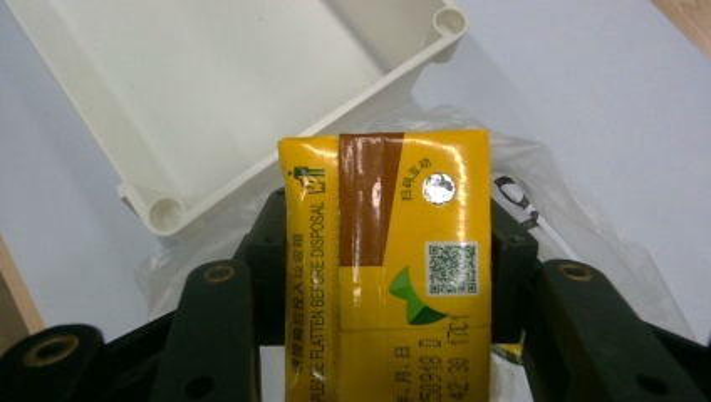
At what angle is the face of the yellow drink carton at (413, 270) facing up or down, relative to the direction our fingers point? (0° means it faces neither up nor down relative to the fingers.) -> up by 19 deg
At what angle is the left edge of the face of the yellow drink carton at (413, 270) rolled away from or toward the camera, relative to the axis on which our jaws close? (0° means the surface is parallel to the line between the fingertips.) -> away by 1 deg
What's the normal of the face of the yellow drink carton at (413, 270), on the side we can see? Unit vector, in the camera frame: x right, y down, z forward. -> (0.00, -0.02, -1.00)
